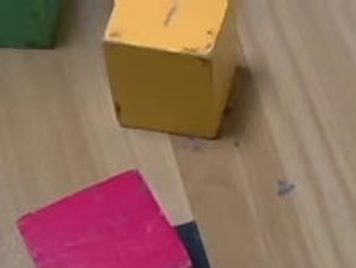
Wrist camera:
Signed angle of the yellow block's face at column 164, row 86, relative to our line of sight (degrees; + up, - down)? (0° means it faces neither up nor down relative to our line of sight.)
-43
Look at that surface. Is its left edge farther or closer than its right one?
Farther.
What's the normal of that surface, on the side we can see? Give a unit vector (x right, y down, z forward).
[-0.23, 0.70, -0.68]
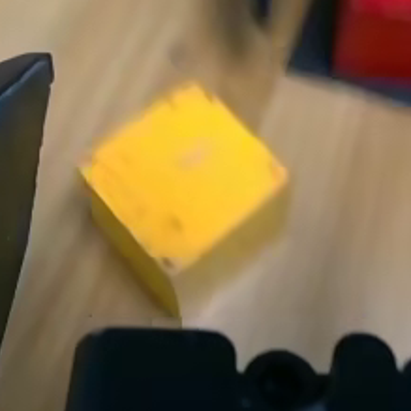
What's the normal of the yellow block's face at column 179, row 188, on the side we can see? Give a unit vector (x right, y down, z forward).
[-0.03, -0.38, -0.92]
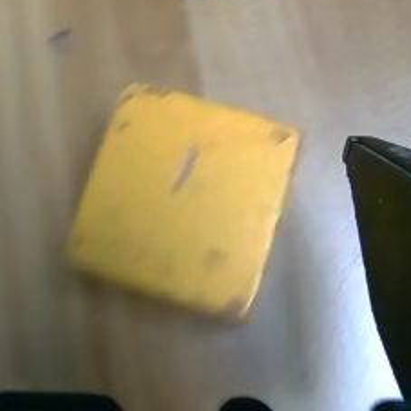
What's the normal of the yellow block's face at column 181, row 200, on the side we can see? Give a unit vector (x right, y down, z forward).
[-0.05, -0.18, -0.98]
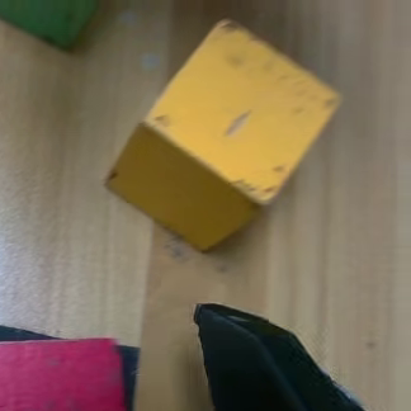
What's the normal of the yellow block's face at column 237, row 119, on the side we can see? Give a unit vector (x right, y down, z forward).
[0.41, -0.39, -0.82]
